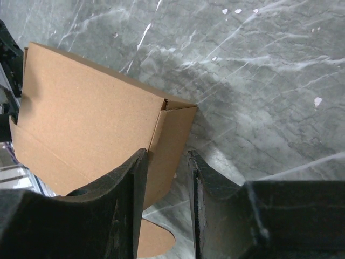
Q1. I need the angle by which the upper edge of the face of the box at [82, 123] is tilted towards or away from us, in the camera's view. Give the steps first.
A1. Normal (right, down, forward): [-0.49, 0.10, -0.86]
Result: 7° towards.

